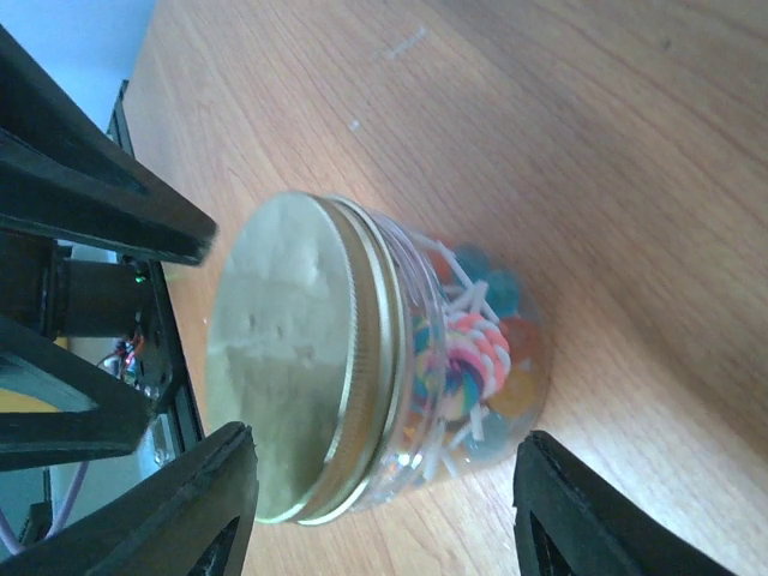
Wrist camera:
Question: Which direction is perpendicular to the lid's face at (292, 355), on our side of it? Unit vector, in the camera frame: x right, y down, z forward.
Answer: x=-0.72, y=-0.14, z=-0.68

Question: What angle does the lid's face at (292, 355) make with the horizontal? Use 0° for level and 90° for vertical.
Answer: 4°

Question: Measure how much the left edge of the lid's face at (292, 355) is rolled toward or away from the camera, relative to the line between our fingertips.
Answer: away from the camera by 45°

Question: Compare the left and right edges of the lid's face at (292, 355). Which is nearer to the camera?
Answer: the right edge

